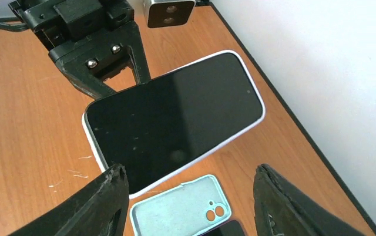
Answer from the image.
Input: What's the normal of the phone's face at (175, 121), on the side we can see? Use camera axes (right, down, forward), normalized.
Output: x=0.39, y=-0.14, z=-0.91
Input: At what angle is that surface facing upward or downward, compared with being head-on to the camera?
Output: 7° up.
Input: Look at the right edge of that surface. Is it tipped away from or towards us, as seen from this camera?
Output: Away.
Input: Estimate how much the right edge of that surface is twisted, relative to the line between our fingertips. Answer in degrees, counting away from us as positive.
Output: 24
